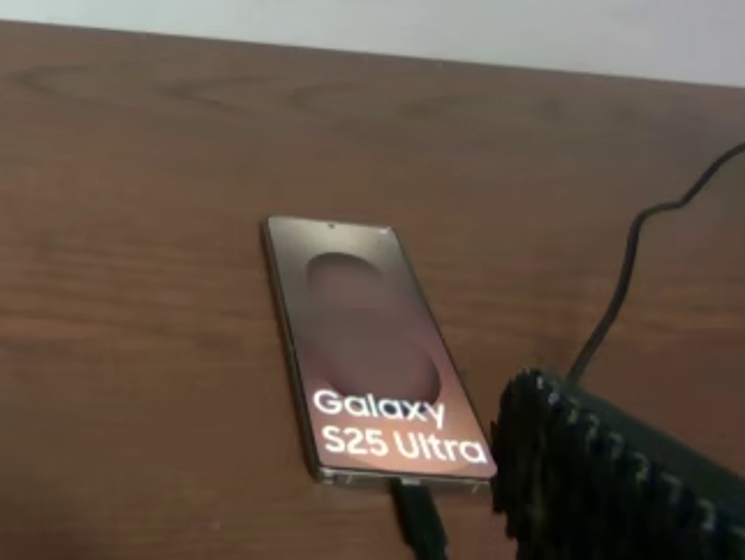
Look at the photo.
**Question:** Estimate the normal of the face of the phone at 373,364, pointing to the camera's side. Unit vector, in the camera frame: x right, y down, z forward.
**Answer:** [0.31, -0.75, -0.59]

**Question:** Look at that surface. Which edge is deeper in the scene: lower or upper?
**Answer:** upper

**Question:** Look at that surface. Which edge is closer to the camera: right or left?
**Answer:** left

